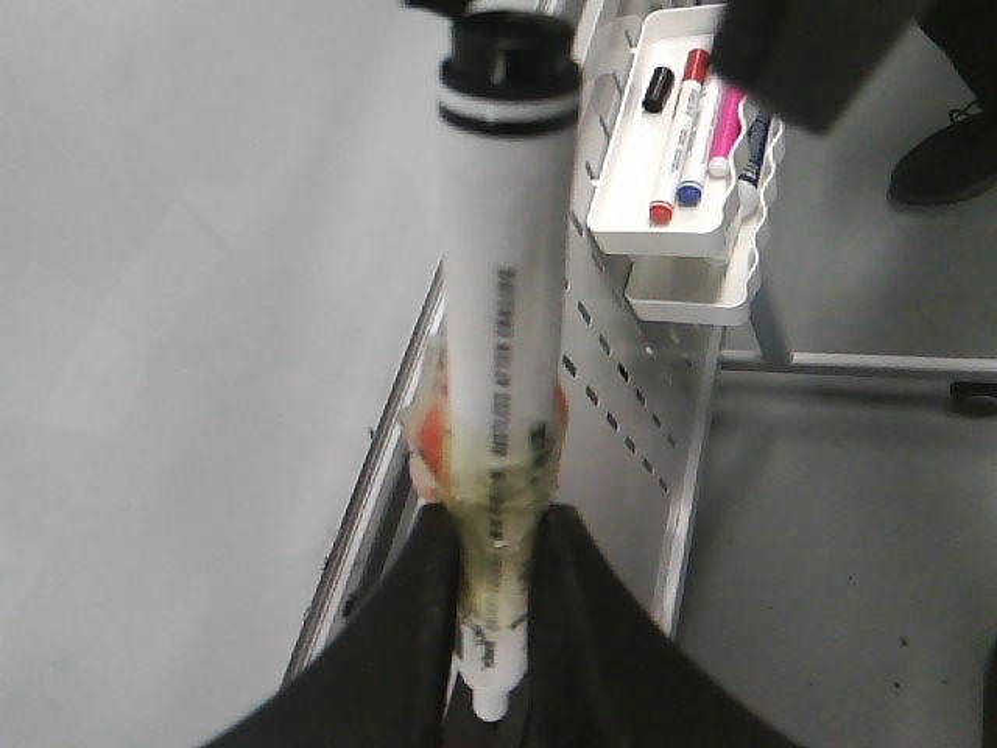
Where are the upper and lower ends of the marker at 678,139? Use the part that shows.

701,49 and 657,224

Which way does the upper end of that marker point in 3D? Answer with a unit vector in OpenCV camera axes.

(0.28, -0.89, 0.34)

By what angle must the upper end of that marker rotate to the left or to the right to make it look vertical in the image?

Turn it left by 14 degrees

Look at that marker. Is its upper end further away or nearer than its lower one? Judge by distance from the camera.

Further away

